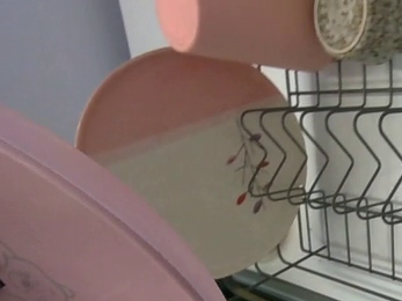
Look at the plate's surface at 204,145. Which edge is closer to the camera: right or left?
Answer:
left
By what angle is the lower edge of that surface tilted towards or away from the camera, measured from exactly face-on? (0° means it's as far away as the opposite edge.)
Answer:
5° away
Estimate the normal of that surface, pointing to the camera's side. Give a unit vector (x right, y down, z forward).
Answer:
(0.35, 0.08, -0.93)
